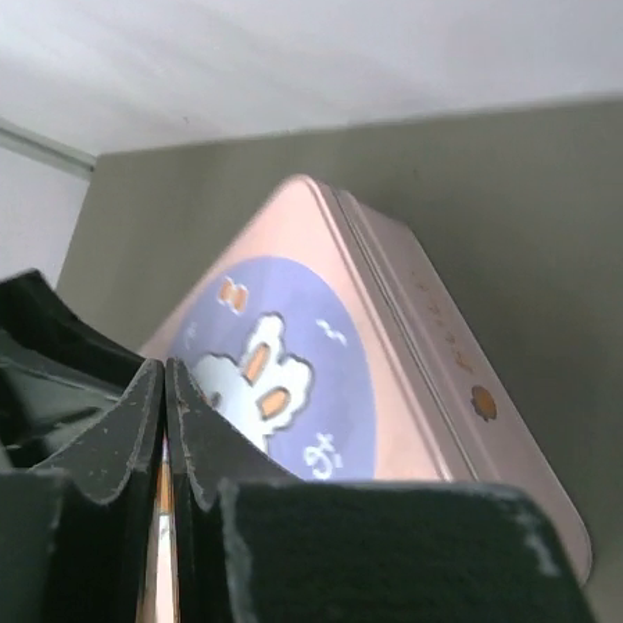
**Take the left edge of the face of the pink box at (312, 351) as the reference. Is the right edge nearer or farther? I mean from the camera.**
nearer

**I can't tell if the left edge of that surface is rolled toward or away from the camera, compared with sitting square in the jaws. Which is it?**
away from the camera

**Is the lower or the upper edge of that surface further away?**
the upper edge

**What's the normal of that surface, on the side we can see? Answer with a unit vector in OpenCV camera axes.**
x=-0.69, y=-0.19, z=-0.70

